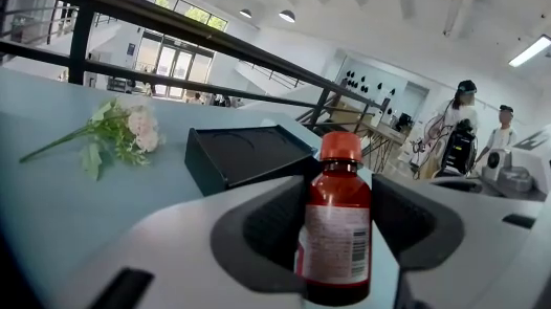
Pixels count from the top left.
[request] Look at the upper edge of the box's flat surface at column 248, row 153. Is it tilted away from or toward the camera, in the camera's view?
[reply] Away.
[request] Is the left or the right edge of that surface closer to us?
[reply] Left.
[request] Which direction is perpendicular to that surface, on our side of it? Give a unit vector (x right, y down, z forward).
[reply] x=0.33, y=-0.79, z=-0.51
